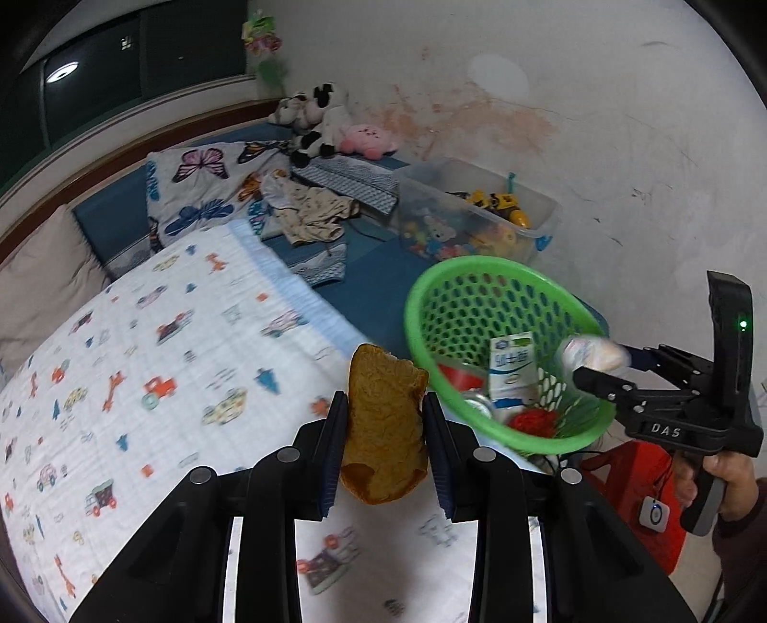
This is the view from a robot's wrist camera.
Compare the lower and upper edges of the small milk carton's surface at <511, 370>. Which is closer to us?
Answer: lower
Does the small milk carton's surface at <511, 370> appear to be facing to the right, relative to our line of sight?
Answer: no
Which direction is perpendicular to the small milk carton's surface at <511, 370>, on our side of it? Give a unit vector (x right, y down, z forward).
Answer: [-0.43, -0.81, -0.41]
